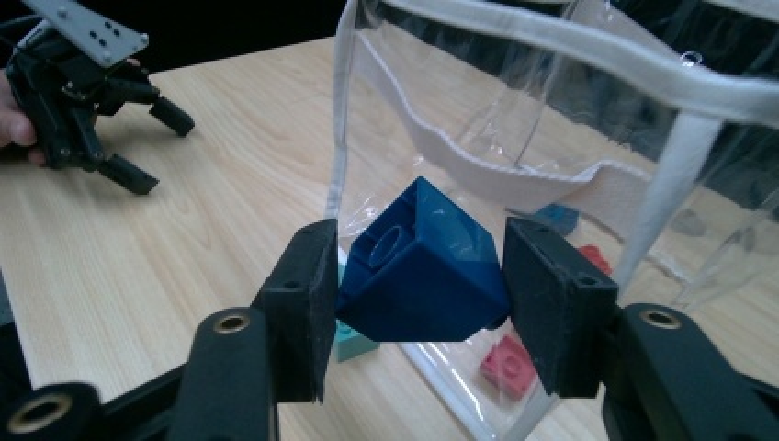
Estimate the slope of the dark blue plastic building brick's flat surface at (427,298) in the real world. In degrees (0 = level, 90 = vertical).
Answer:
75°
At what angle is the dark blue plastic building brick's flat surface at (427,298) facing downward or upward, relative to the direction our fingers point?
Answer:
11° downward
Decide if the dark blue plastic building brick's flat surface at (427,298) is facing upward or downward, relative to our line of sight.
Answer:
Downward
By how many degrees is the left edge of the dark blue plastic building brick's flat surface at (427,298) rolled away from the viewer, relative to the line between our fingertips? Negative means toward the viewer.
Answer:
4
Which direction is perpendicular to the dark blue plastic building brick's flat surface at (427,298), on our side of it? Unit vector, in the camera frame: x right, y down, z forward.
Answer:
[-0.06, 0.48, -0.87]
